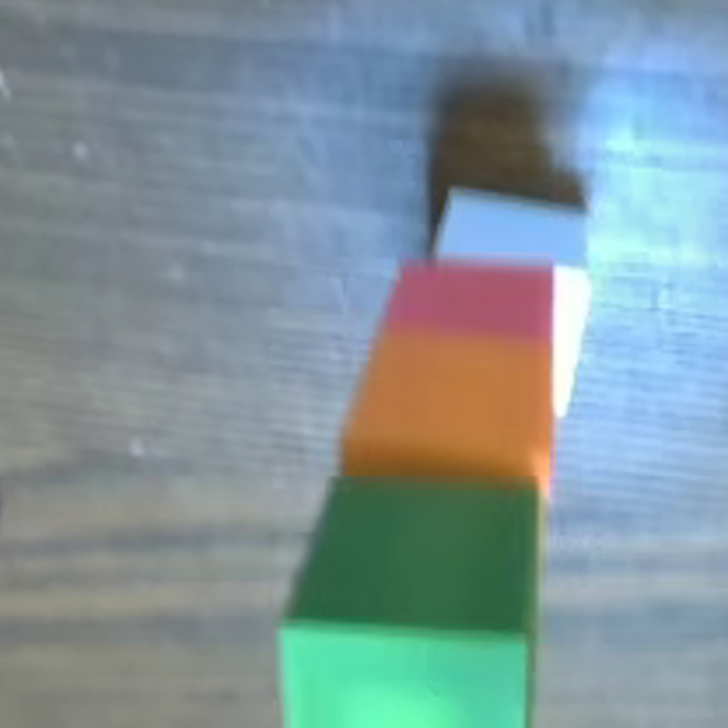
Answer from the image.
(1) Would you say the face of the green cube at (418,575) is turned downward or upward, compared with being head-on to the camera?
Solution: up
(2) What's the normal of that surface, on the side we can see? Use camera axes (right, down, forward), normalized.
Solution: (-0.08, -0.81, -0.58)
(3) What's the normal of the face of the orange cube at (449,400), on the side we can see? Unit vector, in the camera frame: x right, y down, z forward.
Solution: (-0.02, -0.84, -0.54)
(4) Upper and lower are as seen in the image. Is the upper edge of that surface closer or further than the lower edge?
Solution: further
